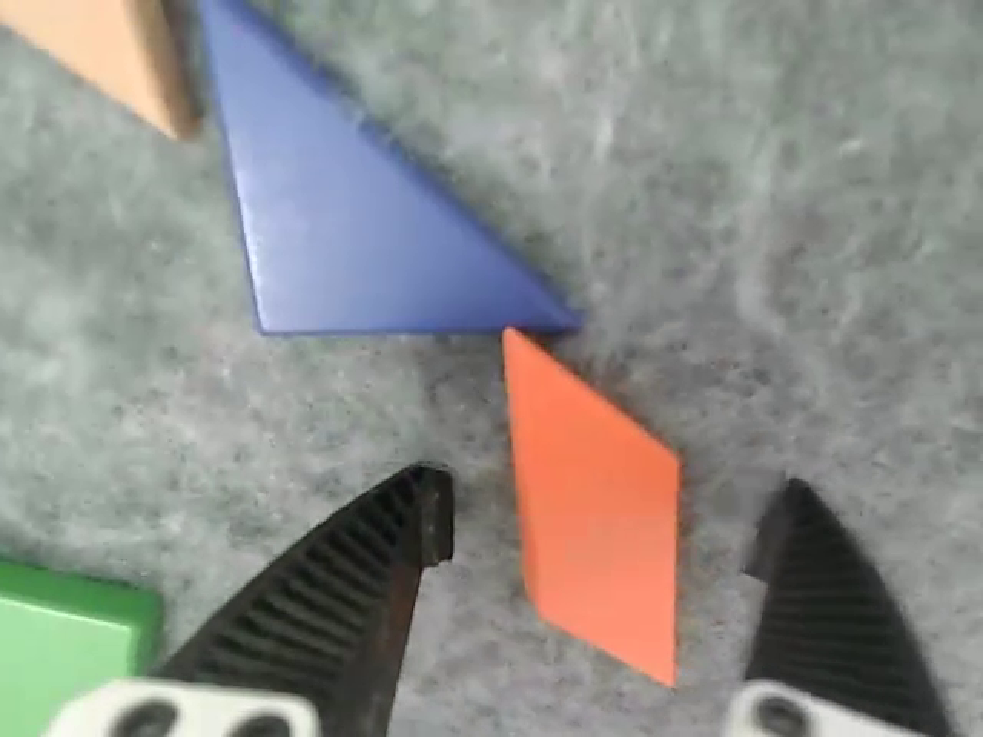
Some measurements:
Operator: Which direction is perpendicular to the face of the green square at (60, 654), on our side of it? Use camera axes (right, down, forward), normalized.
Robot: x=0.01, y=0.32, z=-0.95
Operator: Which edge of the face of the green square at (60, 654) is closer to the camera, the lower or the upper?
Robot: upper
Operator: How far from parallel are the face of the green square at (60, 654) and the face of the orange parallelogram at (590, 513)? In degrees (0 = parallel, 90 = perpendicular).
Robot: 2°
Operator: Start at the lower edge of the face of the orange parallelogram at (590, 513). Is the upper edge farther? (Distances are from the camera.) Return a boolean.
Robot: false
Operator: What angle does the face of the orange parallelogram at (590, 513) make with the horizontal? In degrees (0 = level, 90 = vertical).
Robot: 3°
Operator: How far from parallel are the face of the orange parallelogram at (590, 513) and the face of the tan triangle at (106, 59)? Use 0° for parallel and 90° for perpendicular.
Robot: 6°
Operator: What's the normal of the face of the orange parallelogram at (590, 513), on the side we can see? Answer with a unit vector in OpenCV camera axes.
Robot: x=0.03, y=0.34, z=-0.94
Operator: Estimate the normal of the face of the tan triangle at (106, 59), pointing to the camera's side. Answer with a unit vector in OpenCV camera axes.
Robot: x=-0.07, y=0.37, z=-0.93
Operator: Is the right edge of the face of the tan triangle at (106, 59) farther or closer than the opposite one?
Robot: closer
